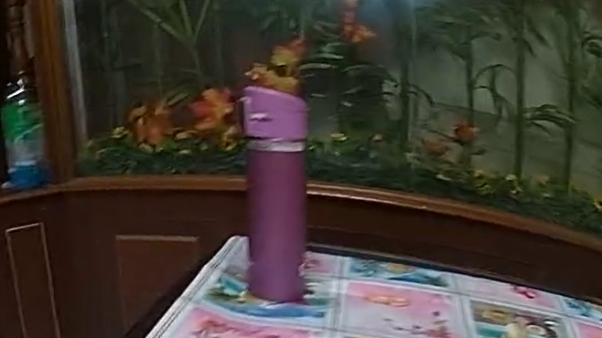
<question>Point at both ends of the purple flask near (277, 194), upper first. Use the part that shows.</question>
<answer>(275, 87) and (275, 301)</answer>
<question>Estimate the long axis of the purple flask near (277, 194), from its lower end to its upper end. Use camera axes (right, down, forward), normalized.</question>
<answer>x=0.04, y=-0.99, z=-0.15</answer>
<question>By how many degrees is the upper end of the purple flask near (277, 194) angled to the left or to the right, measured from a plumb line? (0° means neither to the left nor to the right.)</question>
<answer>4 deg to the left</answer>
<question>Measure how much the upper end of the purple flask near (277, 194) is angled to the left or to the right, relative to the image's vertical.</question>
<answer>0 deg</answer>
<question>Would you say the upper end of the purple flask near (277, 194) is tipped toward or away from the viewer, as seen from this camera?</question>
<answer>toward the viewer</answer>
